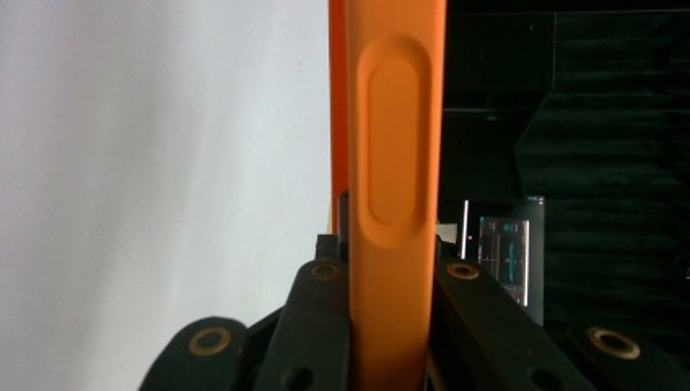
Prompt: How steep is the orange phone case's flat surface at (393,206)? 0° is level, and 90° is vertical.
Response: 73°

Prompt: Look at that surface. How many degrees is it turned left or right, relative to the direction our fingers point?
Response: 0°

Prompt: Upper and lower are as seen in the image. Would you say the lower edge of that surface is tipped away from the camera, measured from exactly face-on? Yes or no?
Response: yes

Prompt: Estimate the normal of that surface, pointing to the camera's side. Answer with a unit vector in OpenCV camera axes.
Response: (0.01, 0.26, -0.96)

